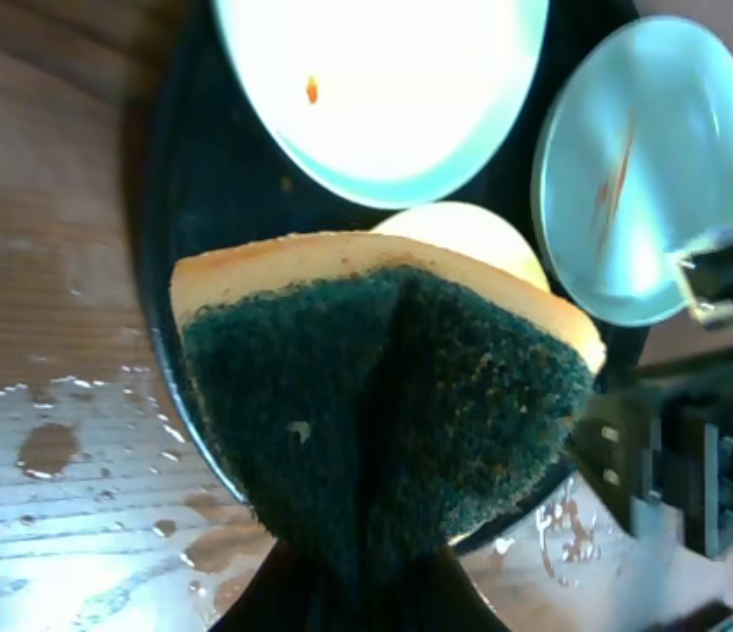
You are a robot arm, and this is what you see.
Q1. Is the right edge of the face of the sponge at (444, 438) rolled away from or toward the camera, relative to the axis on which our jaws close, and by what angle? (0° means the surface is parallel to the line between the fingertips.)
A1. 4° away from the camera

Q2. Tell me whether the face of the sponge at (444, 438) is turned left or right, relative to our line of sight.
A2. Right

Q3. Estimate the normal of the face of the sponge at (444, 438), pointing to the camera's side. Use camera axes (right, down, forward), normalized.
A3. (0.08, 0.02, -1.00)

